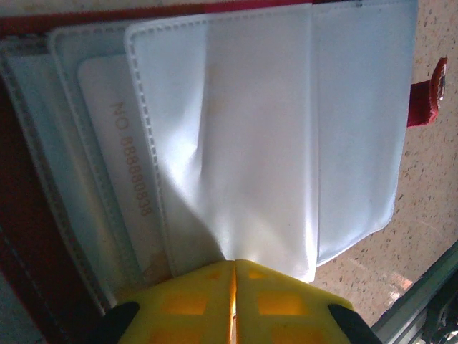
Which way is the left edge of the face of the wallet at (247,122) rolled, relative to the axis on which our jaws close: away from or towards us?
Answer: Towards
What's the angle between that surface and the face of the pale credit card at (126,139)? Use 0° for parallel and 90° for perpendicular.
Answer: 10°
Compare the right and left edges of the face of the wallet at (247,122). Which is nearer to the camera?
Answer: Left
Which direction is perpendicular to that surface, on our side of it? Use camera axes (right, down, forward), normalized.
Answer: (0.58, 0.24, -0.78)
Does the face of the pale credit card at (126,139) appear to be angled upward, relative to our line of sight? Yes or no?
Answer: No
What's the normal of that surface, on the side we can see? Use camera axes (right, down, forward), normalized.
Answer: (0.43, 0.29, -0.85)
